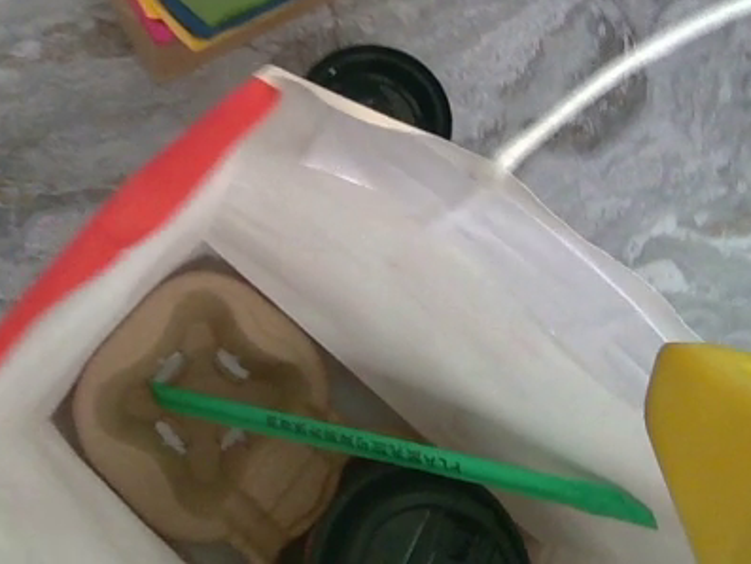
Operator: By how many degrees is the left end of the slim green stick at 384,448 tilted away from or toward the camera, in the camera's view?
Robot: 31 deg away
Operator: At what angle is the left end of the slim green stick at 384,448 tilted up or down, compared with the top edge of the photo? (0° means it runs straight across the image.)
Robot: 13 deg up
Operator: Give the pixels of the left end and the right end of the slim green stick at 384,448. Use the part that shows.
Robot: 150,393 and 655,511
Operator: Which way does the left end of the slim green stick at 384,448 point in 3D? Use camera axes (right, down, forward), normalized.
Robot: x=-0.87, y=-0.06, z=0.50
